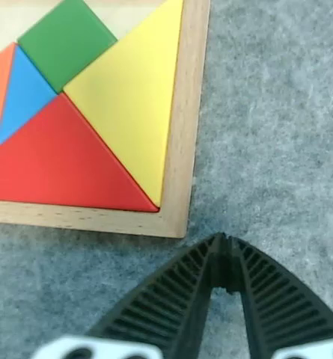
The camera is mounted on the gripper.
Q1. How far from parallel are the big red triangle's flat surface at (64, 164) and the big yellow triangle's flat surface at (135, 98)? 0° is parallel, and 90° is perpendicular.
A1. 2°

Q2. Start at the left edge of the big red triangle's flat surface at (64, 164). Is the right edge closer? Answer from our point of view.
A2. yep

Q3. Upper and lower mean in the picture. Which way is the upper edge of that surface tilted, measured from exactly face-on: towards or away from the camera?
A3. away

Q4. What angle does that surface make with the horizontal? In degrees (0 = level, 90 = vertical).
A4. 1°

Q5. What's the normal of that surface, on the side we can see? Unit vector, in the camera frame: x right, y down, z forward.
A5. [-0.33, -0.14, -0.93]

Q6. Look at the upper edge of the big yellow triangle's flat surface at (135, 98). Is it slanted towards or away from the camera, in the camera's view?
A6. away

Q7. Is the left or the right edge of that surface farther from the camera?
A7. left

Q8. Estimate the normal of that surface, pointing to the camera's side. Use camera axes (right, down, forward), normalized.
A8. [-0.30, -0.15, -0.94]

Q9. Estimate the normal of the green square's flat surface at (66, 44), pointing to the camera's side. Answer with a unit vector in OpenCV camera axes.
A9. [-0.30, -0.17, -0.94]

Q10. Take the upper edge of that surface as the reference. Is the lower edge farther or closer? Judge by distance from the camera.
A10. closer

